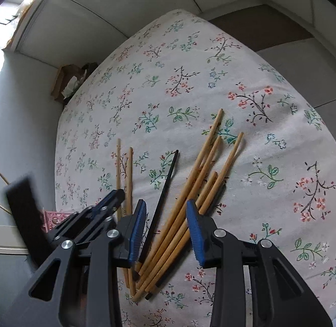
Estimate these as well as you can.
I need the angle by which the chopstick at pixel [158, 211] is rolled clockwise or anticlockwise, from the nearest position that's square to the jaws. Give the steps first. Ends: upper [177, 149]; lower [137, 272]
Axis, lower to upper (right, down, forward): x=0.30, y=-0.95, z=0.01
Fingers: x=-0.01, y=-0.23, z=0.97
Result: 18 degrees clockwise
